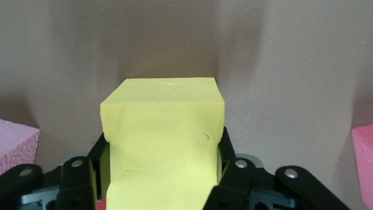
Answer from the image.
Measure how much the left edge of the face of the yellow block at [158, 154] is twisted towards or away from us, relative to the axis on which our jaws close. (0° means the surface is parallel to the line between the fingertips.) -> 1° away
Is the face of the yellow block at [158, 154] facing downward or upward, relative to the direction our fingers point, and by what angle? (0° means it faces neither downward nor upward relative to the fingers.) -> 3° down
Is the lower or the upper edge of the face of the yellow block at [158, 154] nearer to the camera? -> Upper
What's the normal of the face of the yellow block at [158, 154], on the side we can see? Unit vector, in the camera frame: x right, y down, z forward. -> x=0.00, y=0.34, z=-0.94
